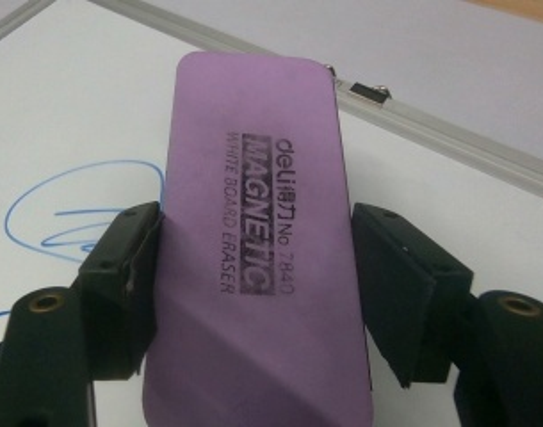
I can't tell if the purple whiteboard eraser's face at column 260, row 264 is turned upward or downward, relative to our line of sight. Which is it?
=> Up.
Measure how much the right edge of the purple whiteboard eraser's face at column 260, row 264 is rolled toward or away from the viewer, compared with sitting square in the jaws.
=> 0 degrees.
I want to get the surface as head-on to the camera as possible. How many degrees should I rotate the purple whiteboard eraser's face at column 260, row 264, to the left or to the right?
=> Turn it left by 7 degrees.
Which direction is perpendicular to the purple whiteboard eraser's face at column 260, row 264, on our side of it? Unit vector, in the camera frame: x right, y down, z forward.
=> [0.13, -0.39, -0.91]
